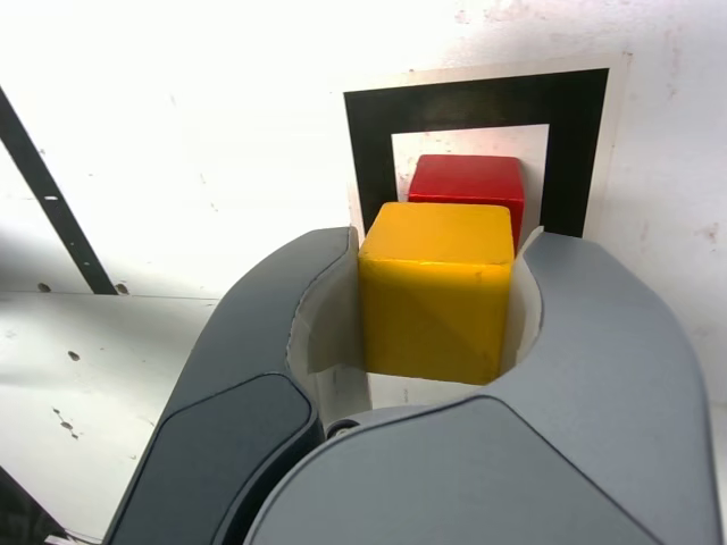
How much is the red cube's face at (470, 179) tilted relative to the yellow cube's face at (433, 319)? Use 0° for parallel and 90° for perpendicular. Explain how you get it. Normal (right, down, forward): (-0.07, -0.82, -0.56)
Other normal: (-0.22, 0.47, -0.85)
Result: 84°.
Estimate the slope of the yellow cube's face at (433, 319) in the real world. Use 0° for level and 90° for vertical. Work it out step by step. Normal (right, down, forward): (-0.22, 0.47, -0.85)
Up: (-0.21, 0.57, -0.79)
Result: 7°.
